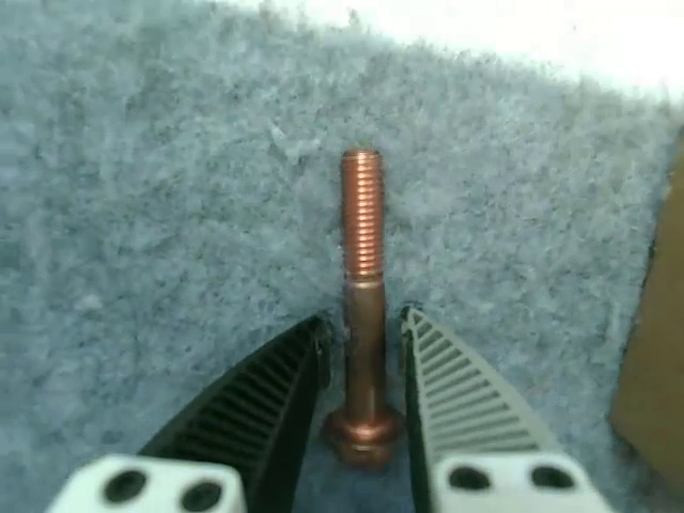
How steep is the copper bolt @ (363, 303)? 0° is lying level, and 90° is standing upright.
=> 4°
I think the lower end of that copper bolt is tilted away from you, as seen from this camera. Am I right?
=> yep
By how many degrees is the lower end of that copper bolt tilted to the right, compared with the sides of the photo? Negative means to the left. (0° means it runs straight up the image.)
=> 1
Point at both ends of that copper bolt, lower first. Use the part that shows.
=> (366, 468) and (360, 148)
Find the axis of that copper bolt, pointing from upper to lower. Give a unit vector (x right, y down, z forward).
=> x=0.03, y=0.98, z=0.18
